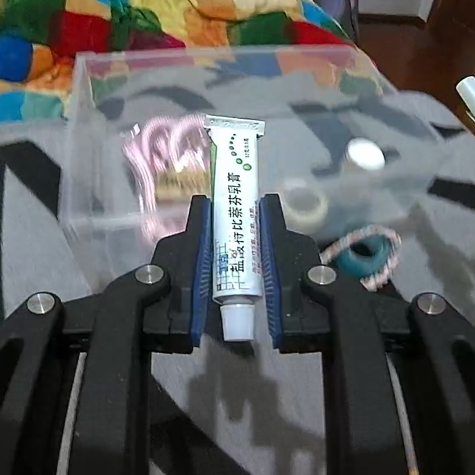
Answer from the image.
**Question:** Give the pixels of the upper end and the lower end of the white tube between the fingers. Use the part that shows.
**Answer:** (233, 115) and (239, 341)

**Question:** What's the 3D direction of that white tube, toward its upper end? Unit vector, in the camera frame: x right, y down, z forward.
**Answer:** (-0.03, -0.96, 0.29)

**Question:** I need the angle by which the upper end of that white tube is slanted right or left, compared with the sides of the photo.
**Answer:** left by 2 degrees

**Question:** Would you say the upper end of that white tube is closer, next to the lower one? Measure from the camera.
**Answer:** no

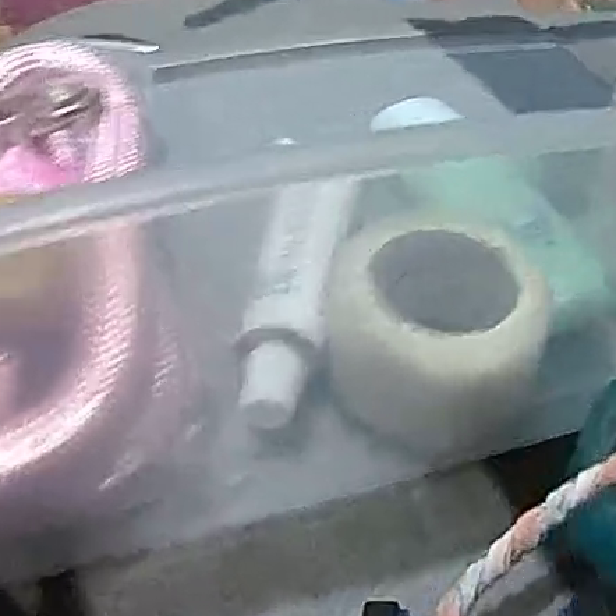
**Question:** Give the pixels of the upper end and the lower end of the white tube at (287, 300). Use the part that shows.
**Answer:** (317, 171) and (260, 431)

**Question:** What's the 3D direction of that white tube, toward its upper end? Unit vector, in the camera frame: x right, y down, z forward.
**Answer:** (0.17, -0.68, -0.71)

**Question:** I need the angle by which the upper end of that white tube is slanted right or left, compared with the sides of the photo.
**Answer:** right by 12 degrees

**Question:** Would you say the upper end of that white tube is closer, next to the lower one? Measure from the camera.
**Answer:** yes

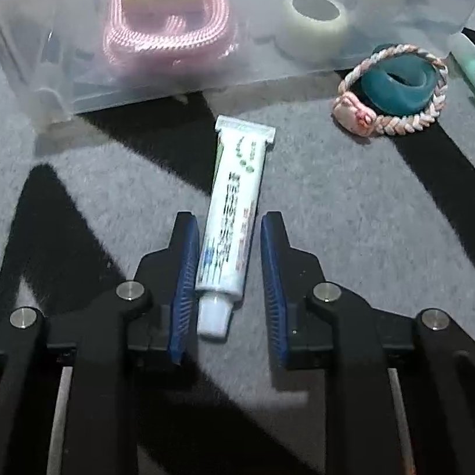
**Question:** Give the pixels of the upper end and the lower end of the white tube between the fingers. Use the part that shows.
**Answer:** (245, 119) and (211, 340)

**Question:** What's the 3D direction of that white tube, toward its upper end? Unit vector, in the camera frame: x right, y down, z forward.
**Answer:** (0.13, -0.95, 0.30)

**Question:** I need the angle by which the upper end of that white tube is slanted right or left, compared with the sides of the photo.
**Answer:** right by 9 degrees

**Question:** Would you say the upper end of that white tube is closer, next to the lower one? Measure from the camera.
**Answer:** no

